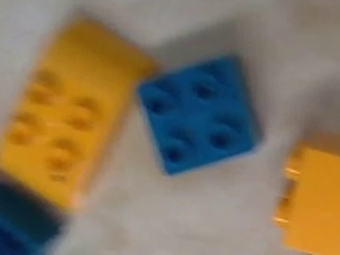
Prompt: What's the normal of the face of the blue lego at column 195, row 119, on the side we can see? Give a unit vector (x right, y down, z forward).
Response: x=-0.31, y=0.11, z=-0.94

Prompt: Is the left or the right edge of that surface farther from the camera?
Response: Left

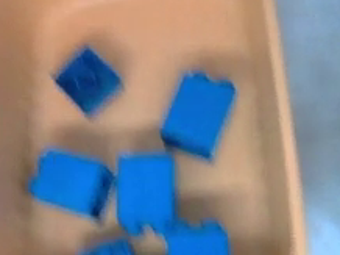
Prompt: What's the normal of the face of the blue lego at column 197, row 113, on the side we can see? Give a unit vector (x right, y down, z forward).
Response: x=-0.04, y=-0.34, z=-0.94

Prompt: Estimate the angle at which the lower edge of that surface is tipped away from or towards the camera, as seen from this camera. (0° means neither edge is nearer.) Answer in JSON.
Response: {"direction": "towards", "degrees": 21}

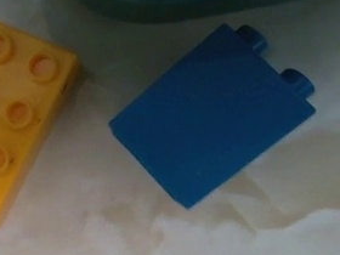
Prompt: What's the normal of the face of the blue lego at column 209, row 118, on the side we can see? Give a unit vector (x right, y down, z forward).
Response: x=0.07, y=-0.08, z=-0.99

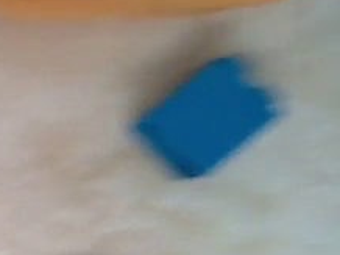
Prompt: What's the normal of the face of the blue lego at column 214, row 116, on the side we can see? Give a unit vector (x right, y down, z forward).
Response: x=0.27, y=-0.10, z=-0.96

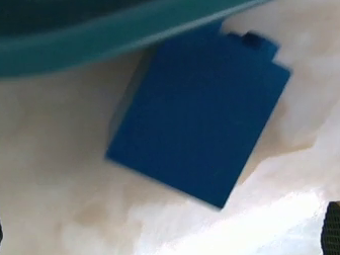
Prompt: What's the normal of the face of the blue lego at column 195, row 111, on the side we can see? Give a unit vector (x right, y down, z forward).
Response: x=0.12, y=0.20, z=-0.97

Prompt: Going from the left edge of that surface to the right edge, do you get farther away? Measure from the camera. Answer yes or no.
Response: Yes

